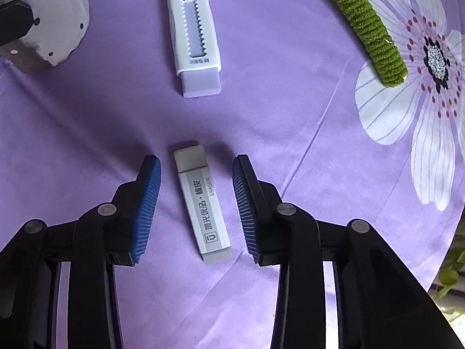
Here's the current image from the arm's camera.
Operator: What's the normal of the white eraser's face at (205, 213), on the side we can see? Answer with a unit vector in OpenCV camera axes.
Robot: (0.17, 0.04, -0.98)
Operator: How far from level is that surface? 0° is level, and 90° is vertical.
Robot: 1°
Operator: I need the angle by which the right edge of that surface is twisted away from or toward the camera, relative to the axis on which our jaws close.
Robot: Away from the camera by 2°
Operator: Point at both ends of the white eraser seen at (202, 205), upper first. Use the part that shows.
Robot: (187, 148) and (218, 261)
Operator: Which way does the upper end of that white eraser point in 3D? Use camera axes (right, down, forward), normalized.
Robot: (-0.27, -0.96, -0.08)
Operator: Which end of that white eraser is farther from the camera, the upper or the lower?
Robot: The lower end
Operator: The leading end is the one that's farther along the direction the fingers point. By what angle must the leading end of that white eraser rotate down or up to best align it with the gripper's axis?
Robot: Turn it down by 60°
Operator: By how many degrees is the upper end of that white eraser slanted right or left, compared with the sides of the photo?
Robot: Left by 15°
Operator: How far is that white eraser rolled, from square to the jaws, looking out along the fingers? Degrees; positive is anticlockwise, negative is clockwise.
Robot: 17
